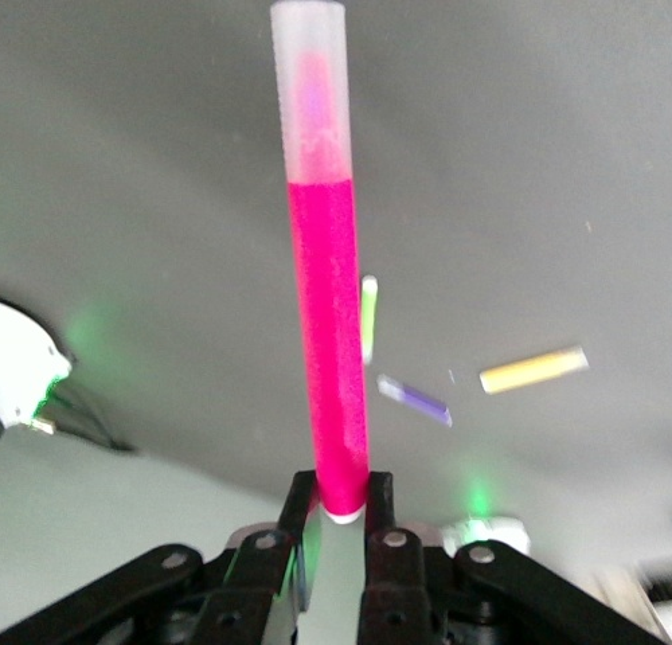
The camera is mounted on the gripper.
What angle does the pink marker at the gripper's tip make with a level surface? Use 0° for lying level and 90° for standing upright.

27 deg

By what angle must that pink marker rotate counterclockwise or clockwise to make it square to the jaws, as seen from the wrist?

turn it 1 deg clockwise

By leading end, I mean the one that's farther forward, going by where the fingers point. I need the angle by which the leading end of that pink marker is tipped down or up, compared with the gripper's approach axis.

70 deg down

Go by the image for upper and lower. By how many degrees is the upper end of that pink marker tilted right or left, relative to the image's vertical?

5 deg left

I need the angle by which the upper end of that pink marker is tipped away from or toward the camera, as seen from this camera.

23 deg toward

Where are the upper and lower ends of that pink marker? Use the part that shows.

(x=302, y=0) and (x=348, y=522)

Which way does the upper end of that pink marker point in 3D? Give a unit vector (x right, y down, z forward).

x=-0.08, y=-0.91, z=-0.40

